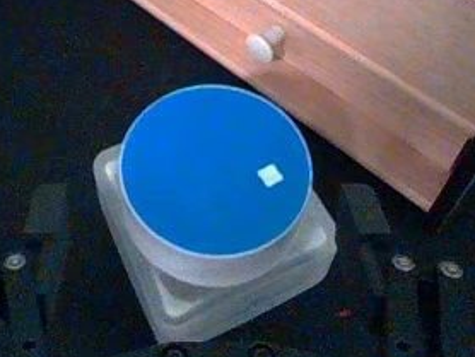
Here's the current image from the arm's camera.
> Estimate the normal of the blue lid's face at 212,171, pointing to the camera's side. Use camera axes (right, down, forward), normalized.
x=0.04, y=-0.48, z=-0.88
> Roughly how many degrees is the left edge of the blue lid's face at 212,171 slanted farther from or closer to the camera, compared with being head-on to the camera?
closer by 1 degree
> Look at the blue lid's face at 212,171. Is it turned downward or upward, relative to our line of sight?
up
